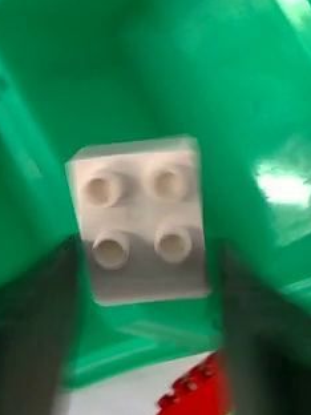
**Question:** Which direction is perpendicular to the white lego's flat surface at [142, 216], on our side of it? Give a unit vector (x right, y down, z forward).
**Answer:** x=-0.09, y=0.28, z=-0.96

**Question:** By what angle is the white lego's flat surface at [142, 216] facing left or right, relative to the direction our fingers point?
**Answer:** 4 degrees left

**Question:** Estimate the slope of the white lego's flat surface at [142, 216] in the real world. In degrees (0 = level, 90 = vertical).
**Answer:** 26 degrees

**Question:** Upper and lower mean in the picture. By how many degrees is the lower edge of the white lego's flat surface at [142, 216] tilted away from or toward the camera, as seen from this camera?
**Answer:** 17 degrees away from the camera

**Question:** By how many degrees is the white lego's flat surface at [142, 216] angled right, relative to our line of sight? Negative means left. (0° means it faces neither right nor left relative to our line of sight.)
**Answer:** -7

